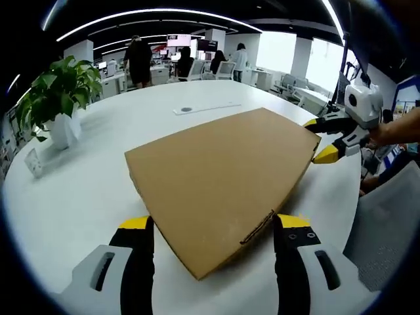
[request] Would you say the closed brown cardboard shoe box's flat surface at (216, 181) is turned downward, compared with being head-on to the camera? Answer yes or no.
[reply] No.
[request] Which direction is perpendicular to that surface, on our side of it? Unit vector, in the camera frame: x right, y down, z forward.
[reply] (0.06, -0.74, -0.67)
